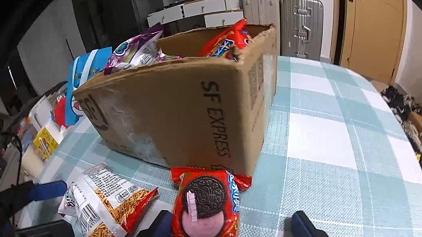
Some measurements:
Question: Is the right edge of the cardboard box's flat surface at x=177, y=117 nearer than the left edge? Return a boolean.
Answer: true

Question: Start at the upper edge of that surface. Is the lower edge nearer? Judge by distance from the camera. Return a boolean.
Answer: false

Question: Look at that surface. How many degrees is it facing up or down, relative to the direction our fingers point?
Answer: down by 41°

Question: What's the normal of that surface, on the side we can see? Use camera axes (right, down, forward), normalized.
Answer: (-0.43, 0.59, -0.68)

